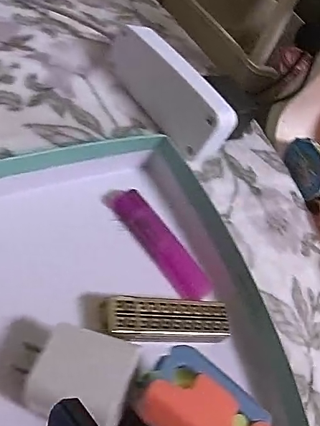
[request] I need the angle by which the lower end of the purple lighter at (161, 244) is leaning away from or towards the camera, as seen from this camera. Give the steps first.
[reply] Ends: lower (203, 301); upper (116, 190)
Axis, upper to lower (right, down, forward): x=0.66, y=0.74, z=-0.12
Result: 4° towards the camera
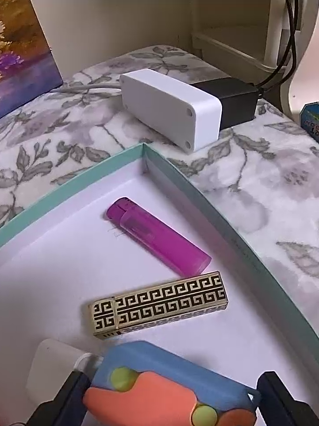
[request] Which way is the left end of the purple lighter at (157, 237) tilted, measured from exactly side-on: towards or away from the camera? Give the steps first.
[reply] Ends: left (111, 203); right (203, 273)
Axis, right to left (right, down, forward): x=-0.73, y=-0.53, z=0.44
Result: away from the camera
